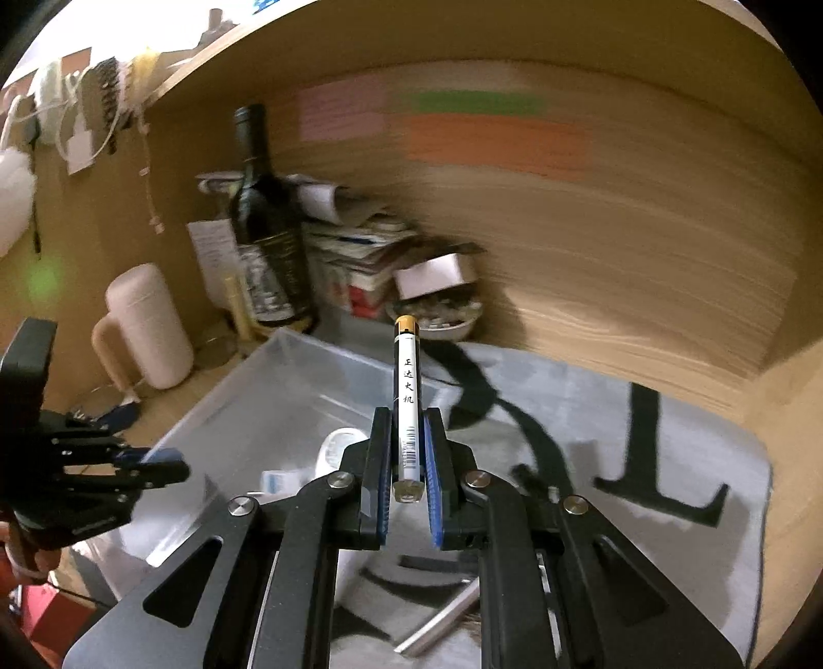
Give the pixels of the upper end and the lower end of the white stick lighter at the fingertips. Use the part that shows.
(407, 315) and (408, 503)
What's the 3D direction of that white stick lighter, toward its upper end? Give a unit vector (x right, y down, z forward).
[-0.01, -0.81, 0.58]
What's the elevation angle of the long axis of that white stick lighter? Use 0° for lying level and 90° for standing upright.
17°
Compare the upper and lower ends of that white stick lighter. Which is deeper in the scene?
upper
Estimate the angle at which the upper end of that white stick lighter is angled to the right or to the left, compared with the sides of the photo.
0°
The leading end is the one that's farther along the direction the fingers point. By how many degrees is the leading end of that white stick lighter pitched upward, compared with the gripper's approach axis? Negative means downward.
41
